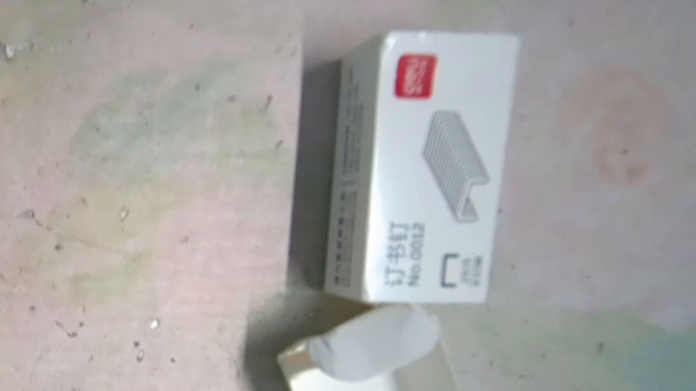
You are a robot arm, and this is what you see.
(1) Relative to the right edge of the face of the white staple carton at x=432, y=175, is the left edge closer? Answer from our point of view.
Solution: Yep
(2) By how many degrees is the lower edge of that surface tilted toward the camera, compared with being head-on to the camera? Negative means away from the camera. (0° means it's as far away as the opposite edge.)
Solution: 4
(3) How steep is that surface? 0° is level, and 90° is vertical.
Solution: 3 deg
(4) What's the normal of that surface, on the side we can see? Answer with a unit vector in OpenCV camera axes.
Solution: [0.57, -0.04, -0.82]
